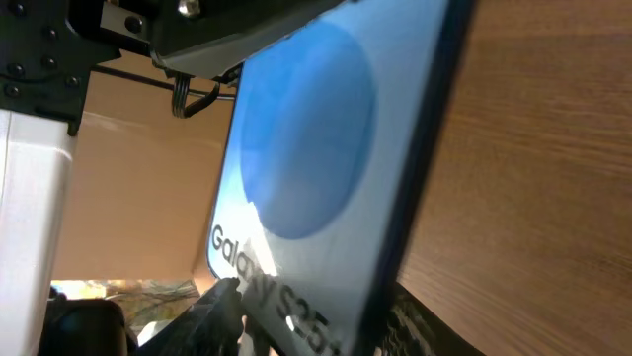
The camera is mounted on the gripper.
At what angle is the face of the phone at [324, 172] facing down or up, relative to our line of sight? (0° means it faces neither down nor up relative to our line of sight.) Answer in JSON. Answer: {"direction": "up", "degrees": 11}
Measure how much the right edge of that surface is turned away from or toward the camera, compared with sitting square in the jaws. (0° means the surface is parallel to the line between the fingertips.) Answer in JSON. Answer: {"direction": "toward", "degrees": 46}
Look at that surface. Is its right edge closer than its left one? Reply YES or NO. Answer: YES
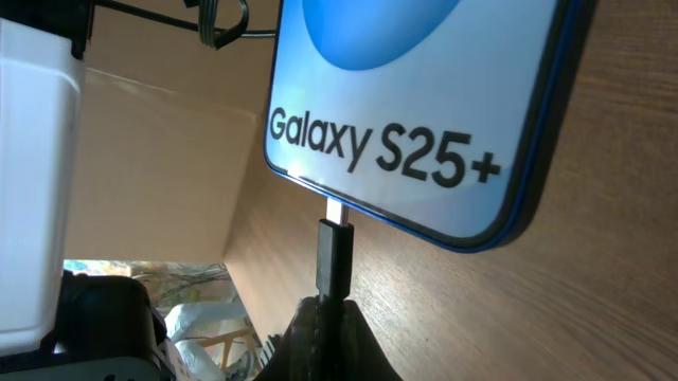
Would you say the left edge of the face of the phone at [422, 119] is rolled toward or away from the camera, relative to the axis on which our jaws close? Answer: Away
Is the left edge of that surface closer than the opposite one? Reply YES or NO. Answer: NO
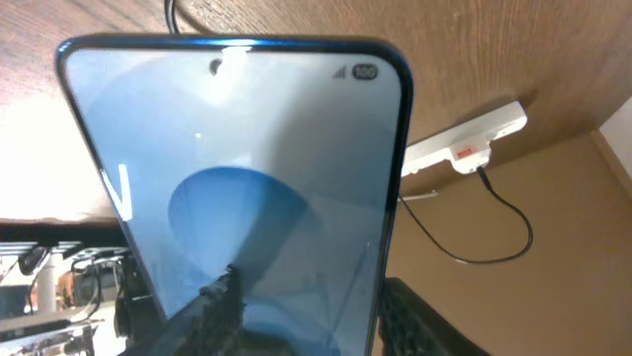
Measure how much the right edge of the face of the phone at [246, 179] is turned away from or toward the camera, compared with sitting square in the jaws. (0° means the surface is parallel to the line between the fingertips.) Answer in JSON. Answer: {"direction": "toward", "degrees": 6}
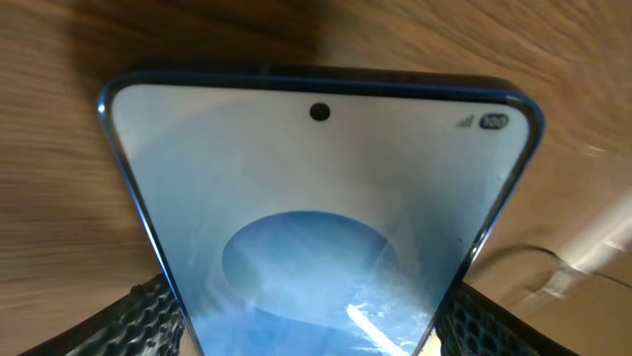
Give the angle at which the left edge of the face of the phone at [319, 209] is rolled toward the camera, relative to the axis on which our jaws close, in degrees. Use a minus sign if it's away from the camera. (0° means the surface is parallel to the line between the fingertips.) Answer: -1
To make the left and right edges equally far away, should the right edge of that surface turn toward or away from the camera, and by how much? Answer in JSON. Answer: {"turn": "away", "degrees": 2}
